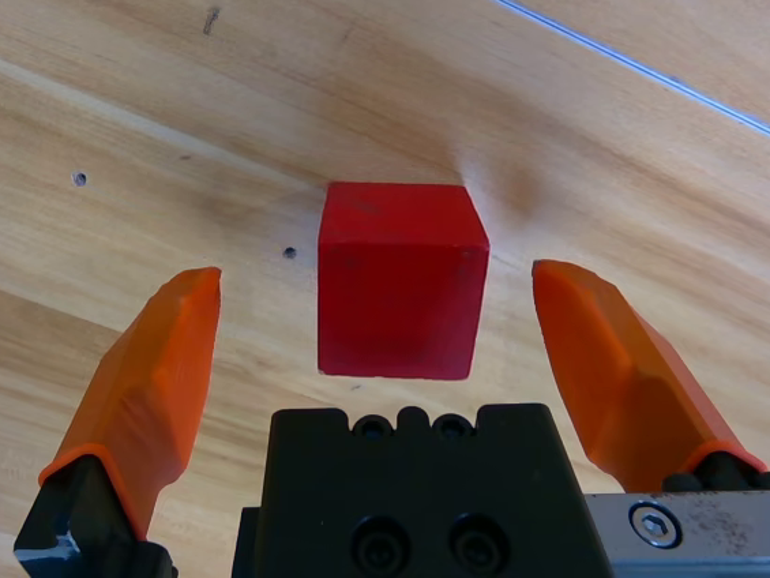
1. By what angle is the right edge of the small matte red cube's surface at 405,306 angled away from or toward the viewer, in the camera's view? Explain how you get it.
Normal (right, down, forward): [0.02, 0.50, -0.86]
Result: away from the viewer by 4°
